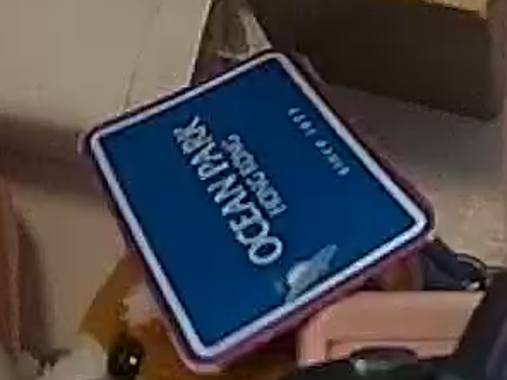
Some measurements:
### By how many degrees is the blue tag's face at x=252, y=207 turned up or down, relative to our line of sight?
36 degrees up

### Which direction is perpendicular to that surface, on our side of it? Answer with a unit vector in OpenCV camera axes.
(-0.25, -0.58, -0.78)

